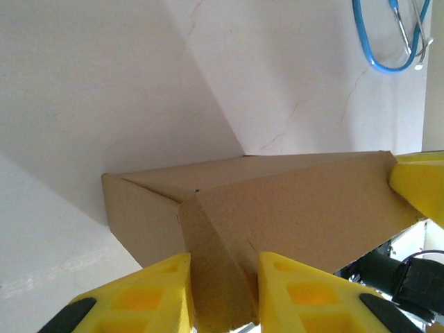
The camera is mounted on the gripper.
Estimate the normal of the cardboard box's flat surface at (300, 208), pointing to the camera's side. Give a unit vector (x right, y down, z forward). (0.47, -0.37, -0.80)
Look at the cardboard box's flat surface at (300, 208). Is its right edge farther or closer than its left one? farther
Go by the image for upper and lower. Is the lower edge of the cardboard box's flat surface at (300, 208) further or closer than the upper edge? closer
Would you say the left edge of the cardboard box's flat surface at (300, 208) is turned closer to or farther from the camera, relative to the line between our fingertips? closer
